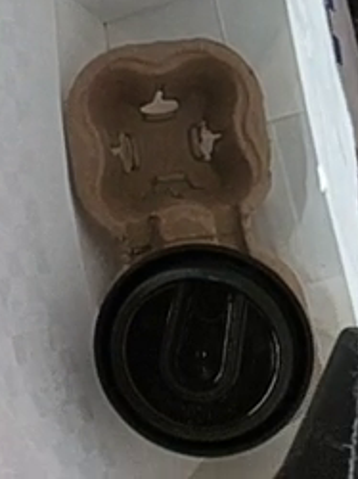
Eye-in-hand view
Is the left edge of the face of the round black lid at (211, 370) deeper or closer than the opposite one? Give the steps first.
Normal (right, down, forward): x=-0.24, y=-0.01, z=-0.97
Result: deeper
